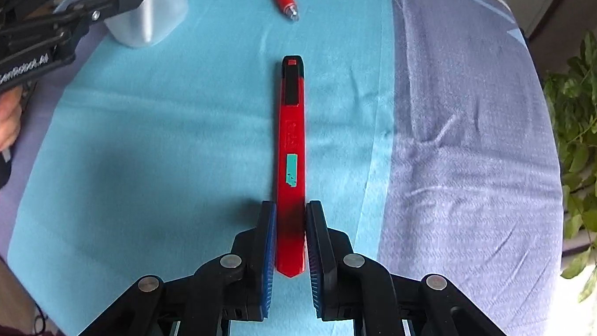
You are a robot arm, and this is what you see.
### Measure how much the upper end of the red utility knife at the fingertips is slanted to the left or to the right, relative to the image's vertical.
To the right by 1°

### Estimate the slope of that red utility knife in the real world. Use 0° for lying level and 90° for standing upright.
1°

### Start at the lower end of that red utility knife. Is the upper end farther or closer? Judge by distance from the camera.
Farther

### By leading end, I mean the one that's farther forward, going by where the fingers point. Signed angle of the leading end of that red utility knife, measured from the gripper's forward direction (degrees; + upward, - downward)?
50

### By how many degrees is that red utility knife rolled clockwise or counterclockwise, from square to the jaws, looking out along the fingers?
Clockwise by 1°

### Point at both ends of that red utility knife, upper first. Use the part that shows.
x=292, y=55 and x=288, y=277

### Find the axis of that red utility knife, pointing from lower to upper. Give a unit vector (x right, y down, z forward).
[0.01, -0.95, 0.32]

